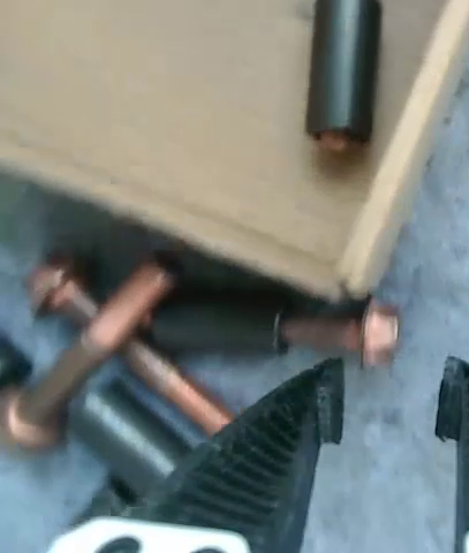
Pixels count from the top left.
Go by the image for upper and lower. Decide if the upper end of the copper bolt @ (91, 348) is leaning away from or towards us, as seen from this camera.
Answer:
Towards
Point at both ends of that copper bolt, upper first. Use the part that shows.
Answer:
(164, 269) and (10, 439)
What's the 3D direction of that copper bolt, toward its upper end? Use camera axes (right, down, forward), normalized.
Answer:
[0.61, -0.66, -0.44]
